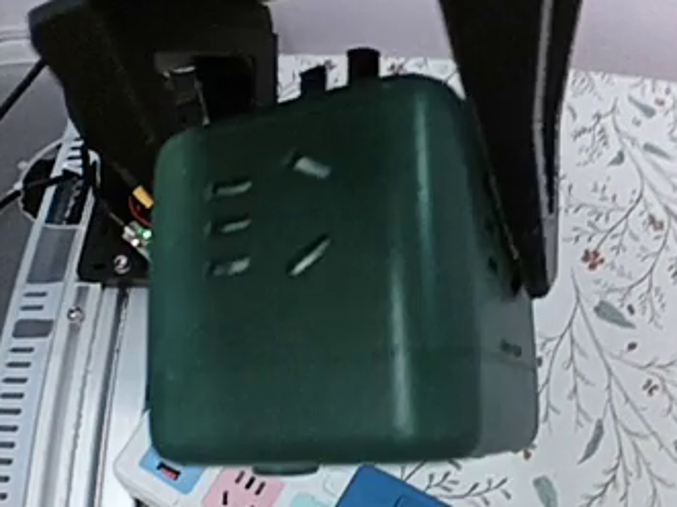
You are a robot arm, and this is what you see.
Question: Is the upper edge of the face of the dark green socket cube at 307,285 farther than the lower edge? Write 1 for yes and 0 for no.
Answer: 1

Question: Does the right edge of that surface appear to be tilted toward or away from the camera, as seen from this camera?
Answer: toward

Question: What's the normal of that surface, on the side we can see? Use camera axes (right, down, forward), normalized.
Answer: (-0.43, -0.25, -0.86)

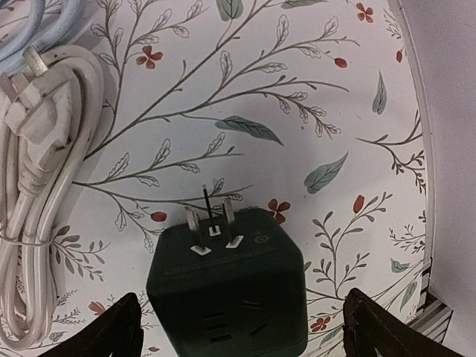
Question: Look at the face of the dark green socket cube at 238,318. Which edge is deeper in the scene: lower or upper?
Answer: lower

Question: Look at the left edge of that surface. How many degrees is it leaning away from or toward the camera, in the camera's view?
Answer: toward by 12°

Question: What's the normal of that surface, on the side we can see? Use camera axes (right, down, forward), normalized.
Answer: (0.15, 0.20, -0.97)

